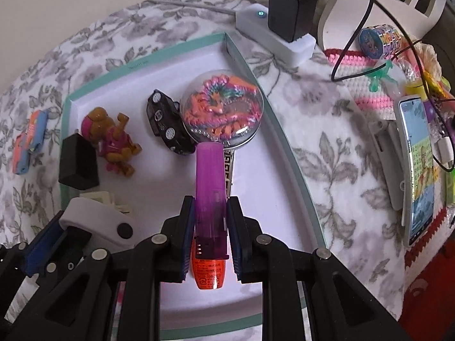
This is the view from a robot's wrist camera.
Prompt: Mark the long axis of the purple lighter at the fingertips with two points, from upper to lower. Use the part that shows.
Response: 211,142 and 209,259

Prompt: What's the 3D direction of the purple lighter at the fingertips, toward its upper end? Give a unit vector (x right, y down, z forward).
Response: x=-0.02, y=-0.95, z=0.31

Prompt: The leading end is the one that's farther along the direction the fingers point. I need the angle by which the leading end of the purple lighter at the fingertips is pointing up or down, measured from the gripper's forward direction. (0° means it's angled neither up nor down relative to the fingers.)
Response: 51 degrees up.

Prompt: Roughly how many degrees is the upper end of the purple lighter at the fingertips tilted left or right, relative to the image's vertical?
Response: 1 degree right.

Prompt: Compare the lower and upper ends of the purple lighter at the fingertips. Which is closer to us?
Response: The lower end.

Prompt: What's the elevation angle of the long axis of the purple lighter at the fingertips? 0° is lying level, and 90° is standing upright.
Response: 5 degrees.

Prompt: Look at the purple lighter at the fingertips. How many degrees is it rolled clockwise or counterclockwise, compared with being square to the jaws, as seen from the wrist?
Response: 1 degree clockwise.

